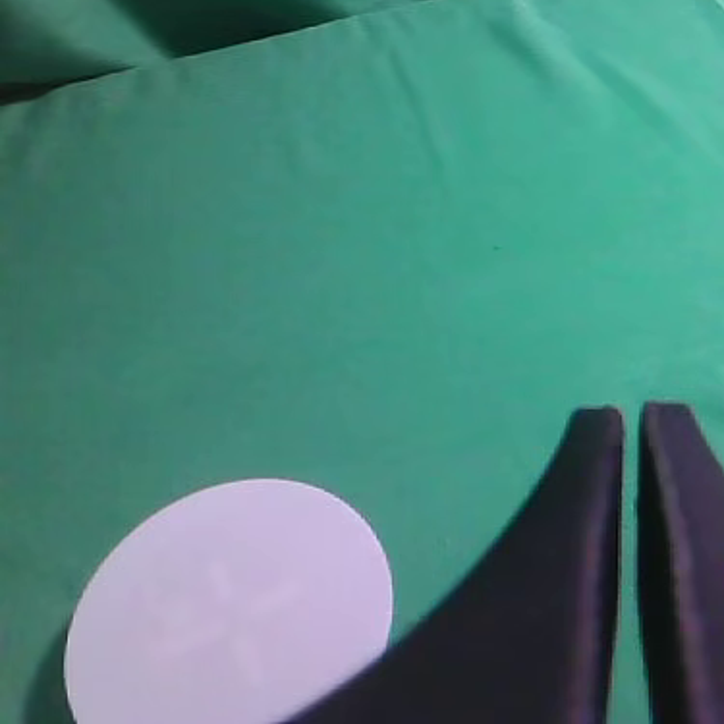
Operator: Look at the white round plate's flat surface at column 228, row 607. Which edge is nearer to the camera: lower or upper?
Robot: Lower
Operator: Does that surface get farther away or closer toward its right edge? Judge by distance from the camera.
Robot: Closer
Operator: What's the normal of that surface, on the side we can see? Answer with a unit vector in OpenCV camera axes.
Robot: (-0.12, -0.58, -0.81)
